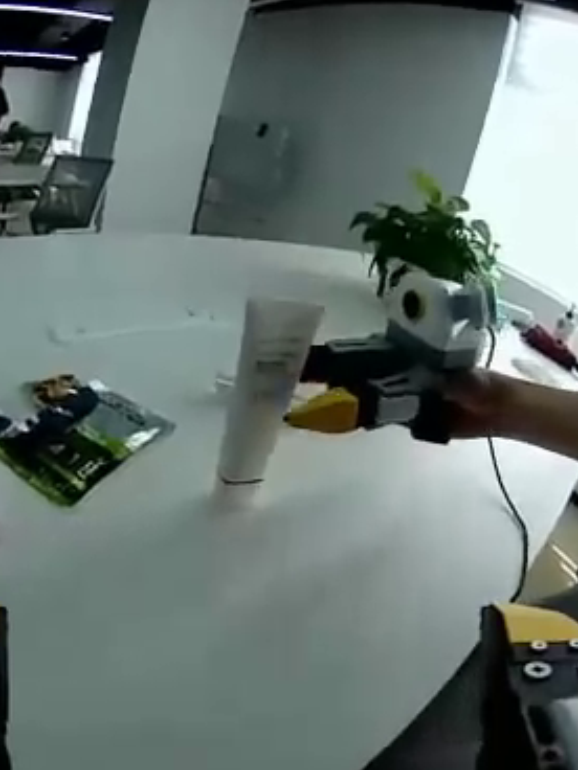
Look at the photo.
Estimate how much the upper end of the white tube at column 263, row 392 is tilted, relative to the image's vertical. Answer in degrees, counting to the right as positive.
16

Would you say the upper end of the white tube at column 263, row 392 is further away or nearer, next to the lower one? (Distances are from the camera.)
Nearer

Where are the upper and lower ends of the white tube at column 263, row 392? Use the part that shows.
column 291, row 297 and column 235, row 487

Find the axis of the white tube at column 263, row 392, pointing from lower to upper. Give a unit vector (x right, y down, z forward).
[0.28, -0.86, -0.42]

